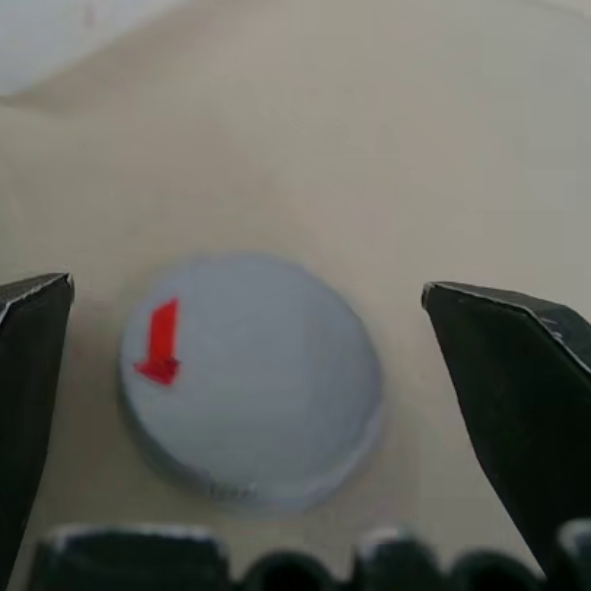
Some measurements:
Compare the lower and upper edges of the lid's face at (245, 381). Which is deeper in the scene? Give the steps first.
Normal (right, down, forward): (0.26, -0.58, -0.77)
Result: The upper edge

